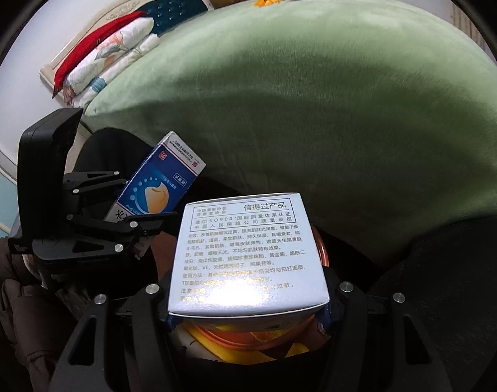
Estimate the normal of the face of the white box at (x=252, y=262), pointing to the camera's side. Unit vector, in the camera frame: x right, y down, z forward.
[-0.06, -0.61, -0.79]

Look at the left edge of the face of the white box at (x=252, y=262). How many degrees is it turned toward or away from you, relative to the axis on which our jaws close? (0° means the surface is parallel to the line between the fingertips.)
away by 3 deg

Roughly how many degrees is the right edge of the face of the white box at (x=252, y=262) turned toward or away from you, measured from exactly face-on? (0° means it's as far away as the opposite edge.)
toward by 3 deg

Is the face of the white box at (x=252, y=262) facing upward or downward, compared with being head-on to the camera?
up

